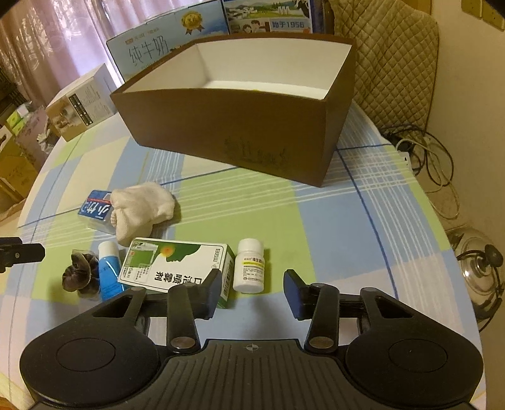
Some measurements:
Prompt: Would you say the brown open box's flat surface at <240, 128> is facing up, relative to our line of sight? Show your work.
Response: Normal (right, down, forward): (-0.45, 0.77, -0.45)
Result: No

